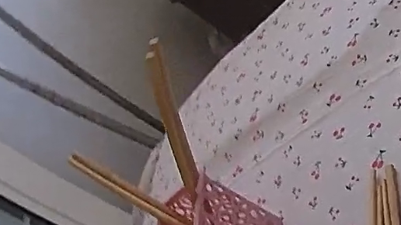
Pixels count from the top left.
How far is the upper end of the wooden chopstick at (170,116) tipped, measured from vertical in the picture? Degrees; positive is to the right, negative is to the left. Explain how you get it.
Ends: upper (149,39); lower (196,191)
Result: -17
